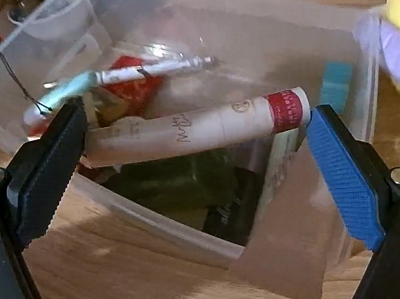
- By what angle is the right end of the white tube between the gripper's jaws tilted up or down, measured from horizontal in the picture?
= Up by 12°
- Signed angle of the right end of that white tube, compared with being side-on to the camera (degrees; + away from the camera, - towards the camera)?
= -1
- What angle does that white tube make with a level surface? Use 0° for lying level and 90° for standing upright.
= 3°
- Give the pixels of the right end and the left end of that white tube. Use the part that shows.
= (309, 104) and (81, 151)
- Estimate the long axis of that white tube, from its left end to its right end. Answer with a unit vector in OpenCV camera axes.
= [0.98, -0.21, -0.01]
